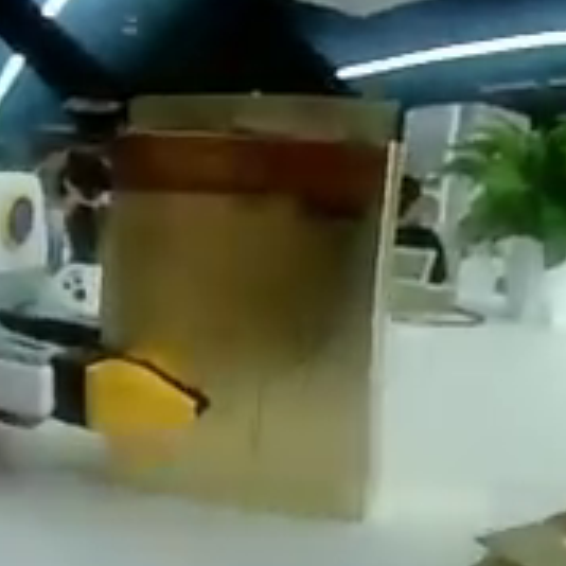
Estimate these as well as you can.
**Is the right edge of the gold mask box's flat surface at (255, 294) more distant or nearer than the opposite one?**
nearer

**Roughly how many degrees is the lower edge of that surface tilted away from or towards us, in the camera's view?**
away by 6°

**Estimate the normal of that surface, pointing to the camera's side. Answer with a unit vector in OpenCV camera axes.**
x=-0.29, y=0.09, z=-0.95

